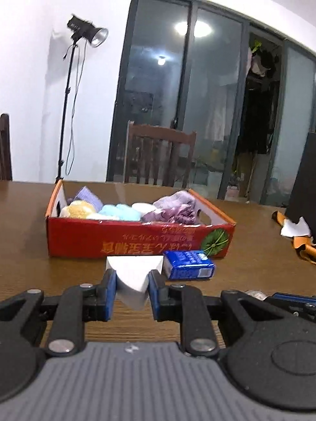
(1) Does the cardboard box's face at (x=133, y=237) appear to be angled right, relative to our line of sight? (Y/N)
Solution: Y
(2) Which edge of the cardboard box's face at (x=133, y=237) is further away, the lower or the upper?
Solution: lower
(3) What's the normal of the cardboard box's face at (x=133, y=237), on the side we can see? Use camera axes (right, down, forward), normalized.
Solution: x=0.27, y=0.40, z=-0.88
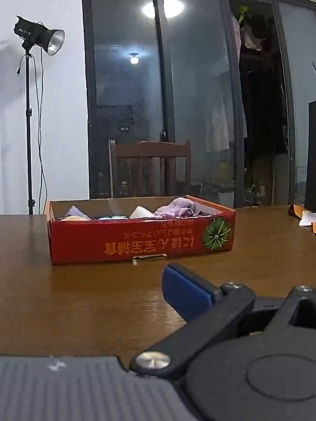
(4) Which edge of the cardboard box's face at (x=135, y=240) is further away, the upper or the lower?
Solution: lower
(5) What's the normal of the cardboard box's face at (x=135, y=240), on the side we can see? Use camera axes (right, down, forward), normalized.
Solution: x=0.32, y=0.21, z=-0.92
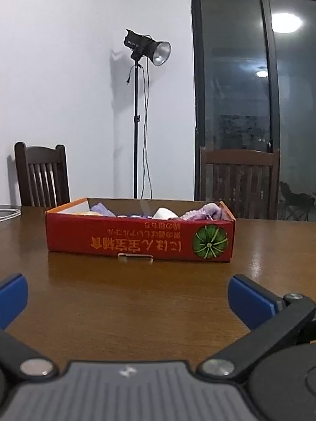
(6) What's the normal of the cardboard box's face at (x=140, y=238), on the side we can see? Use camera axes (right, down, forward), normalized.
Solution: x=-0.11, y=0.20, z=-0.97
